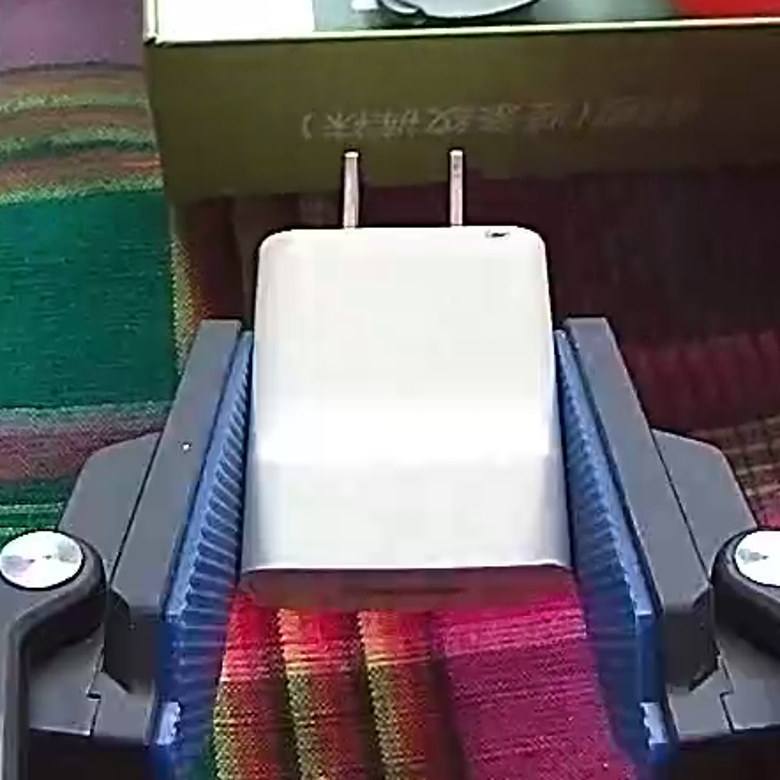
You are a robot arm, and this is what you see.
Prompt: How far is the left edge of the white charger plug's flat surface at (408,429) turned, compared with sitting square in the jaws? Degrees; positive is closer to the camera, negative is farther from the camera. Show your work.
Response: Normal (right, down, forward): x=-0.02, y=-0.37, z=-0.93
Line between the fingertips: x=1.00, y=0.00, z=0.01
Result: -2

